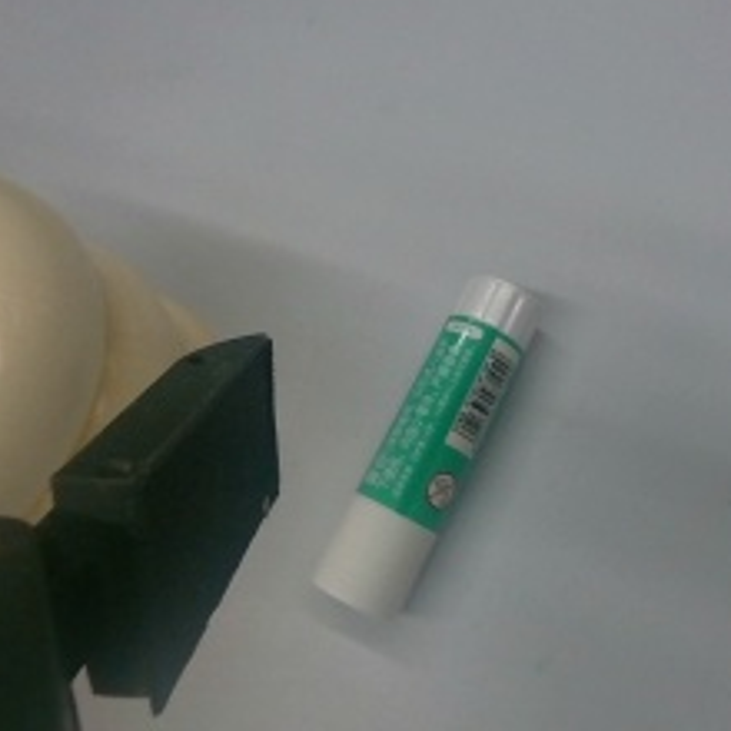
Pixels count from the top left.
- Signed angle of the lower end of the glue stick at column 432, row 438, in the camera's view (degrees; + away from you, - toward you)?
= -8
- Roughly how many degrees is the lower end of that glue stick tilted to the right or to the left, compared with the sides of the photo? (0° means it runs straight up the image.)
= left by 26°
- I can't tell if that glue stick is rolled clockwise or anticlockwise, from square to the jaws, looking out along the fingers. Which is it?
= clockwise
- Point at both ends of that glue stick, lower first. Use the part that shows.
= column 352, row 605 and column 508, row 283
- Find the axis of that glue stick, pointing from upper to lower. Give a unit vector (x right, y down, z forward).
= [-0.46, 0.87, -0.17]
